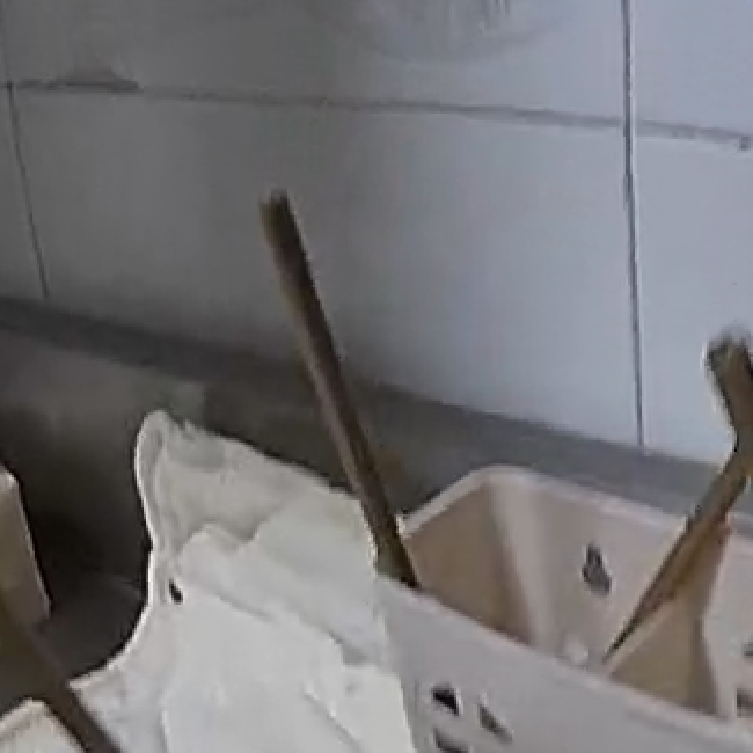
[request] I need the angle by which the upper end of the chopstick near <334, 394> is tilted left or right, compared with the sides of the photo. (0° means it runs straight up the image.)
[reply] left by 19 degrees
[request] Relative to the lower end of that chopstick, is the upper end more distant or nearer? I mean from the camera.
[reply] nearer
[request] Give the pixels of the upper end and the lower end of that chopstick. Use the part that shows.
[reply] <267, 193> and <407, 592>
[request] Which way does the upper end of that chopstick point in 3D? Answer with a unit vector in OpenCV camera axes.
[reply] (-0.29, -0.84, -0.47)
